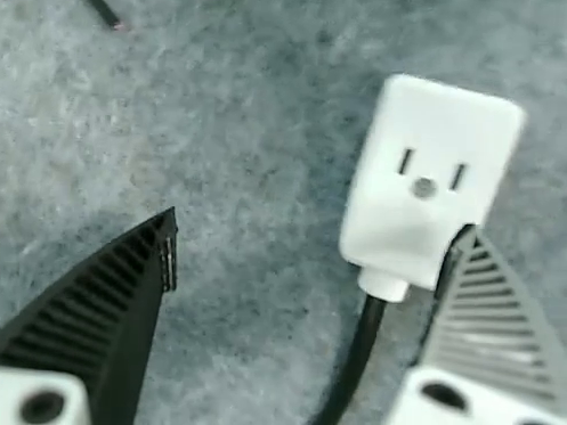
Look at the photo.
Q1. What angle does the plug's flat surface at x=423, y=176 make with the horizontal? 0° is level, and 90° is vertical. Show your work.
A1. Normal (right, down, forward): [-0.19, 0.13, -0.97]
Up: [-0.07, 0.15, -0.99]
Result: 7°

